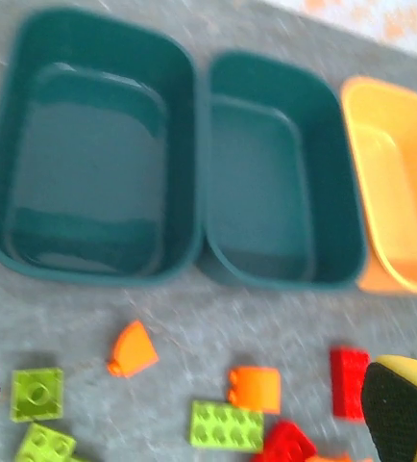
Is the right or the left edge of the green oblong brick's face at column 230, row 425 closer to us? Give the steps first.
Normal (right, down, forward): (0.38, -0.35, -0.86)
Result: The left edge.

